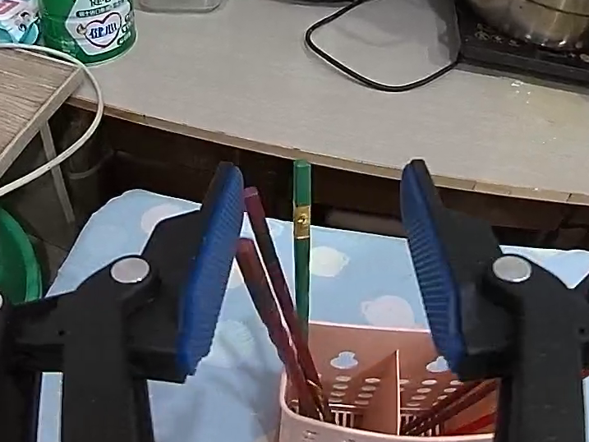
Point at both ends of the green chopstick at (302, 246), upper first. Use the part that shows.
(302, 159) and (302, 333)

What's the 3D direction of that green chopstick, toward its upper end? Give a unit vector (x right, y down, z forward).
x=0.00, y=-0.89, z=-0.45

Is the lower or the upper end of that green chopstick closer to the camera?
the upper end

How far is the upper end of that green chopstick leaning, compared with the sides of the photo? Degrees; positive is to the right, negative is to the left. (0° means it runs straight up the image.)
0

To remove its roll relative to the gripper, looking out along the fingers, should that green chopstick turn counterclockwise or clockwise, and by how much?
0°

